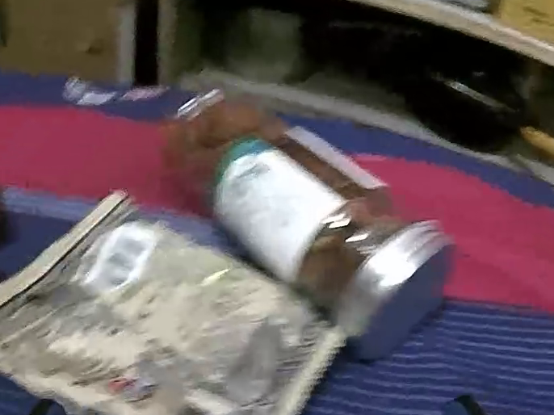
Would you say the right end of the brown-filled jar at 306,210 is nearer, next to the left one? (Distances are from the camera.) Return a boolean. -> true
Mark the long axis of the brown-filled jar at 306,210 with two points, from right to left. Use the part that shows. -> 426,320 and 183,105
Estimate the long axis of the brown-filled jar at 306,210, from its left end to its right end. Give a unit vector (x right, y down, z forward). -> x=0.60, y=0.55, z=-0.58
